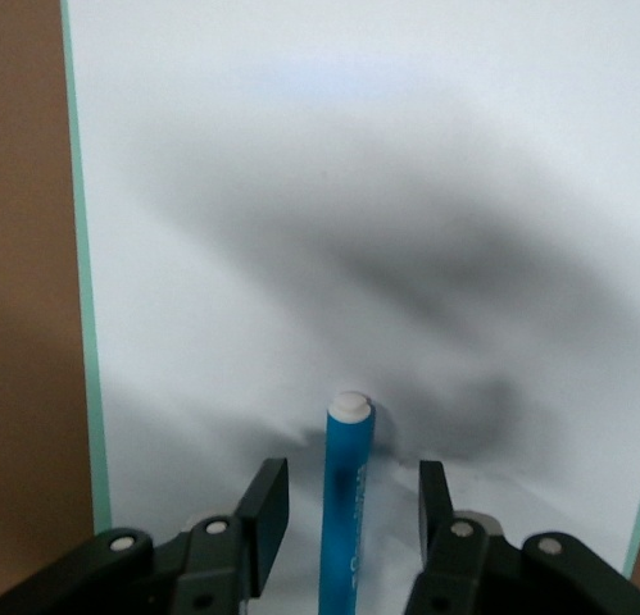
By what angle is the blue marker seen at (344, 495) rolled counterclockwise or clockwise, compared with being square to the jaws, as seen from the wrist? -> 6 degrees CW.
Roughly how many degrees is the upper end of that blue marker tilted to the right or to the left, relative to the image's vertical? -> 4 degrees right.
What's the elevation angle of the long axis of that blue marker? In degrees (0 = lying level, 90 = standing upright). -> 2 degrees.
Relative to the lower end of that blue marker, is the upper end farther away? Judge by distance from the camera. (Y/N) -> N
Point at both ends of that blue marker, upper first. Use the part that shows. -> (351, 392) and (335, 614)
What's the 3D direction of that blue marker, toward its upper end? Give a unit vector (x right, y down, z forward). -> (0.05, -0.97, -0.24)
